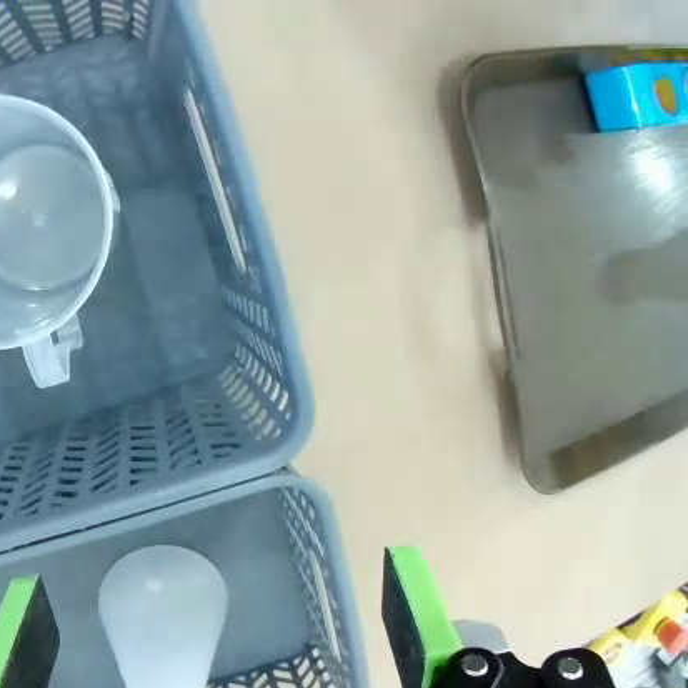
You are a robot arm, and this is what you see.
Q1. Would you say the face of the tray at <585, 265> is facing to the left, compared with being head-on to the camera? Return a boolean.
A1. False

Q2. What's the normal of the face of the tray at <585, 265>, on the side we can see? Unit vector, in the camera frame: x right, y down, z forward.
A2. x=0.30, y=0.22, z=-0.93

